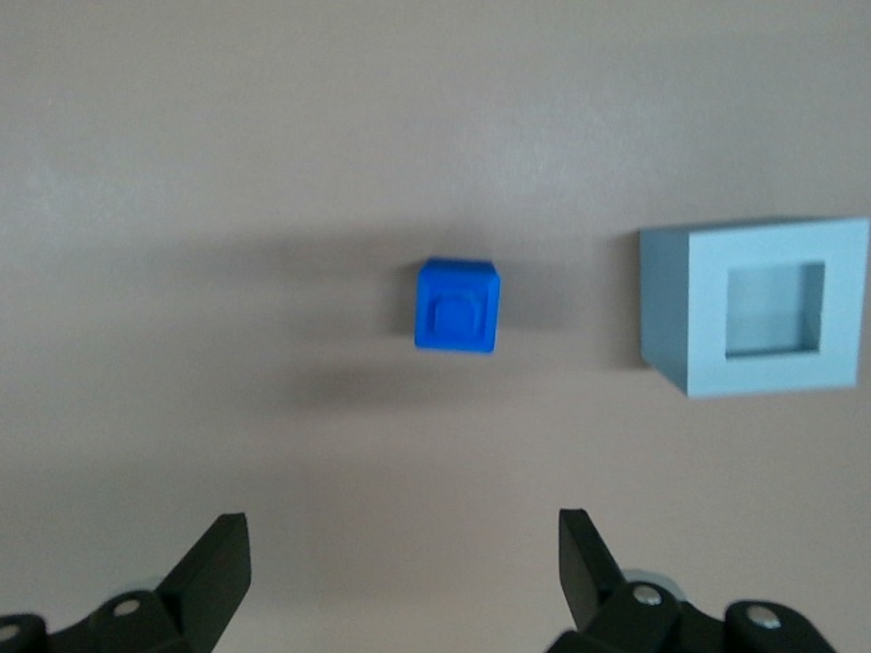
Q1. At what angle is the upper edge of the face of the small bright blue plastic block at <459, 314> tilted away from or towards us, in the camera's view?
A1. Towards by 7°.

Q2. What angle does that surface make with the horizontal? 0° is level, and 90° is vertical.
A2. 3°.

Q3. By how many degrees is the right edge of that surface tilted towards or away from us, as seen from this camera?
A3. Towards by 3°.

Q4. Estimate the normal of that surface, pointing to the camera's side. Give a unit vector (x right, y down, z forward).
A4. (-0.10, 0.14, -0.98)

